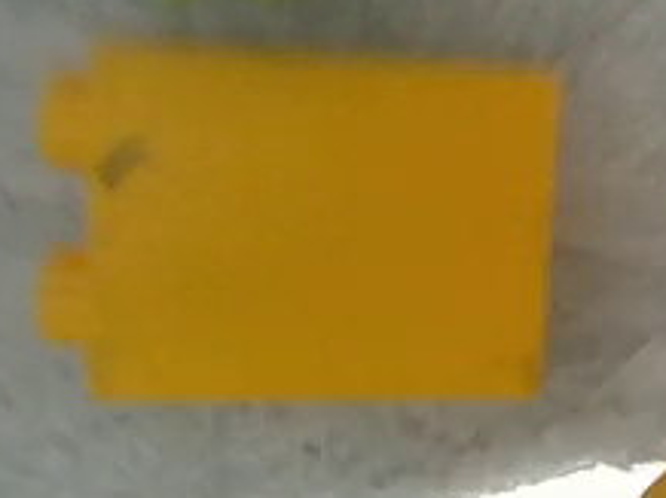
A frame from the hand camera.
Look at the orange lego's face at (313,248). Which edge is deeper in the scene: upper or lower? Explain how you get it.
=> Normal (right, down, forward): x=-0.09, y=0.22, z=-0.97
Result: Lower.
